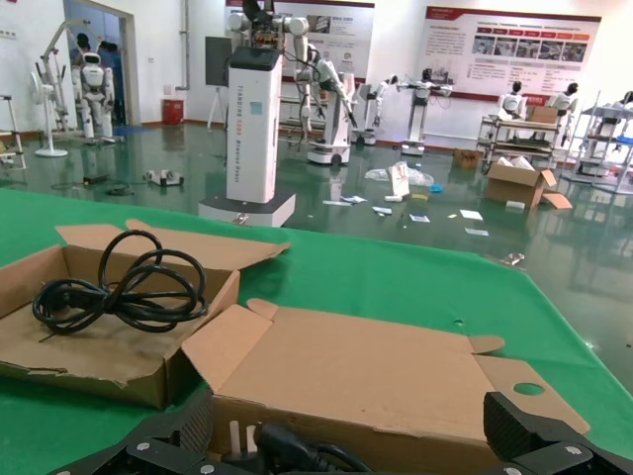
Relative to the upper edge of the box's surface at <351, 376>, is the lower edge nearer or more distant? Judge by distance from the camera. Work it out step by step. Normal (right, down, forward): (0.11, -0.98, -0.14)
Result: Nearer.
